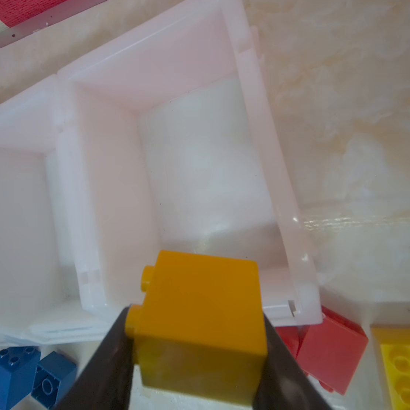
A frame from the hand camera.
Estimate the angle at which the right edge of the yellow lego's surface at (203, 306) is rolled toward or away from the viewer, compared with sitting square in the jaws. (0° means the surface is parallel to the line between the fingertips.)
2° away from the viewer.
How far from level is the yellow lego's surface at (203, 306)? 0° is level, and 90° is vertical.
52°.
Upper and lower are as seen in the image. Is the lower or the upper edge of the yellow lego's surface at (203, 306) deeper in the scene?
The upper edge.
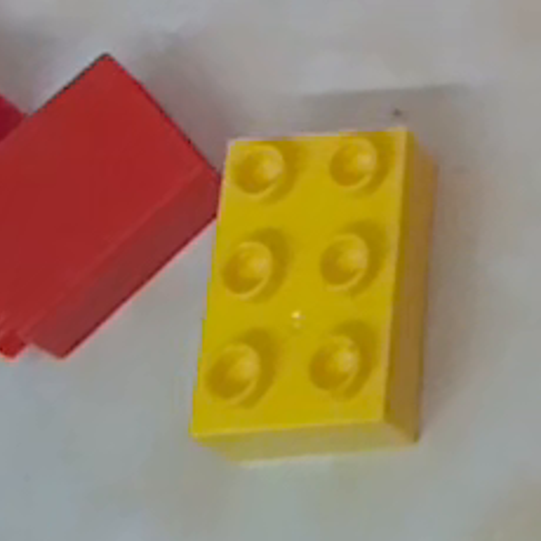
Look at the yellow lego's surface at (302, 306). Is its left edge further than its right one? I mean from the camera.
Yes.
